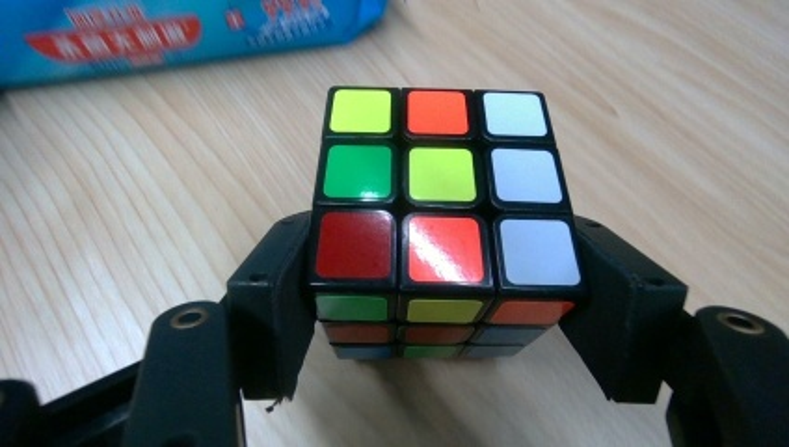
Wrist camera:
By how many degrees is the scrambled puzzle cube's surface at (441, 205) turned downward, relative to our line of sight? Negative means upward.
-28
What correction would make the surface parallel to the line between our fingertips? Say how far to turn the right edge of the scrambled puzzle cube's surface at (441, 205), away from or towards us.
Turn it 1 degree towards us.
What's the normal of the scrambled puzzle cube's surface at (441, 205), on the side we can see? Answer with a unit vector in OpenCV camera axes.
[0.02, -0.43, -0.90]
